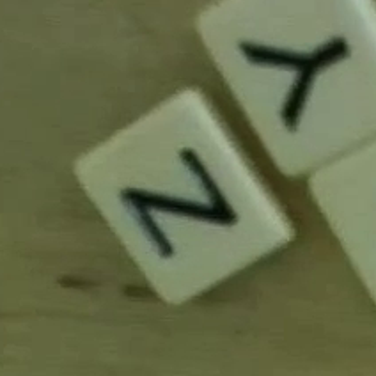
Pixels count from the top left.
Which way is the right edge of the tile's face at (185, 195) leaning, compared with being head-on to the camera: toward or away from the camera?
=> toward the camera
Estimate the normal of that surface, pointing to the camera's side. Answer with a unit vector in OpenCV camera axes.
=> (-0.46, 0.18, -0.87)
